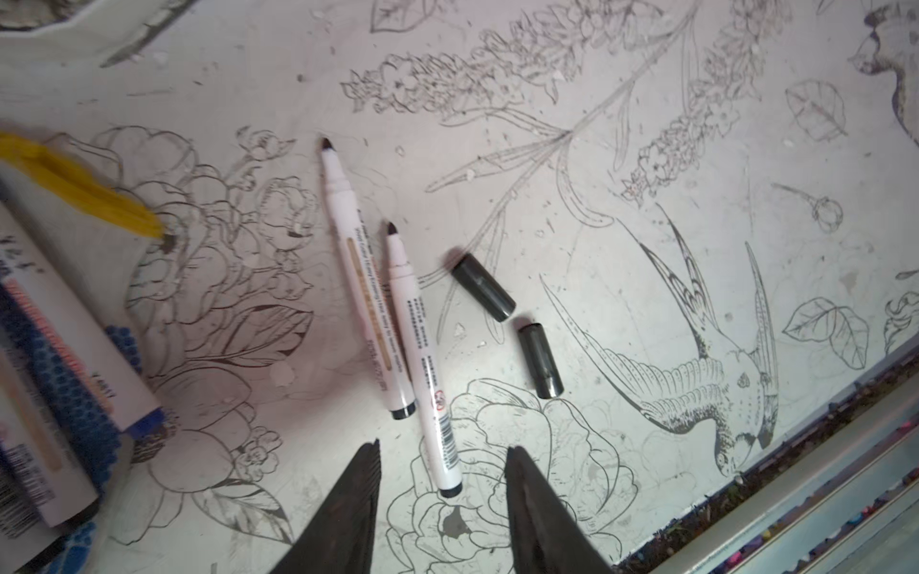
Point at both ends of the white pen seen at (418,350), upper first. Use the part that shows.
(389,222) and (452,496)
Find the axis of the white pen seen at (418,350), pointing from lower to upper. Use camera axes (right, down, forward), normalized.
x=-0.23, y=-0.97, z=-0.06
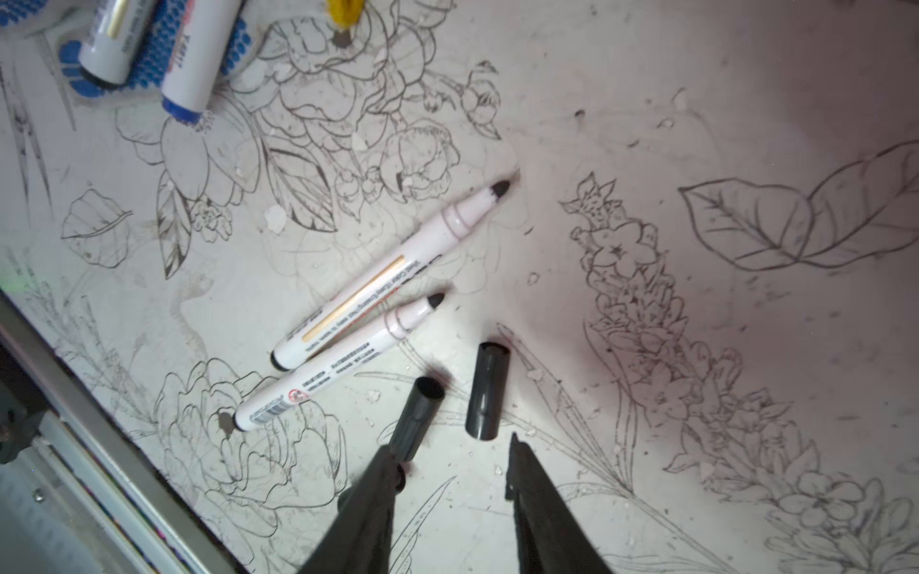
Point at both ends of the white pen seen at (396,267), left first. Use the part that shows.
(273,364) and (508,179)
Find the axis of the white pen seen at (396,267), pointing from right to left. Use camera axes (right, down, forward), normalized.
x=-0.80, y=0.53, z=0.27
